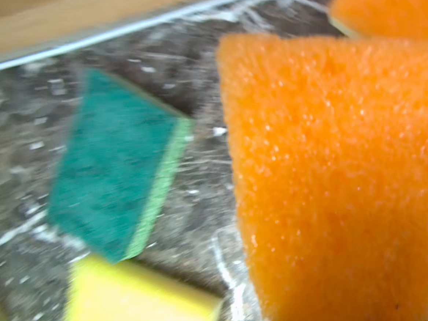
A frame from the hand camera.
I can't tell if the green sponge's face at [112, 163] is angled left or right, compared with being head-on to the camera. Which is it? left
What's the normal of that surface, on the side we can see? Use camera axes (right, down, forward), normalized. [-0.55, 0.07, -0.83]
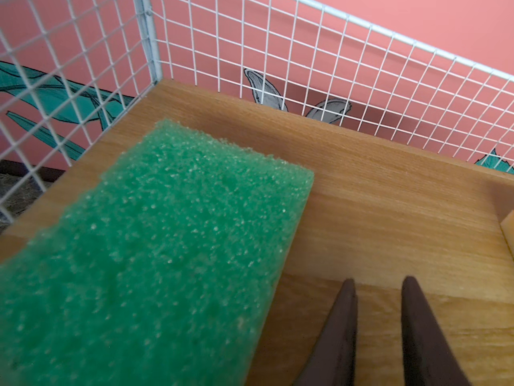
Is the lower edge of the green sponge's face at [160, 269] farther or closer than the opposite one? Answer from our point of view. closer
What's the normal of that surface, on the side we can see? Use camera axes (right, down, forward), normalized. [0.07, -0.57, -0.82]
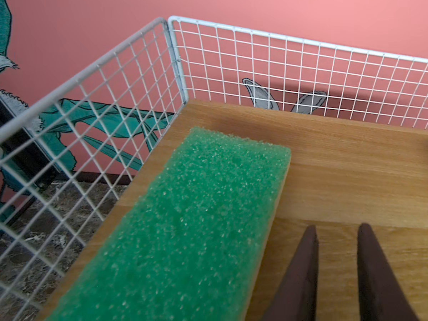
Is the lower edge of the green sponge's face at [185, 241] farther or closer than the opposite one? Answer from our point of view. closer
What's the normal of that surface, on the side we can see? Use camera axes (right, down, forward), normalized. [-0.10, -0.64, -0.76]
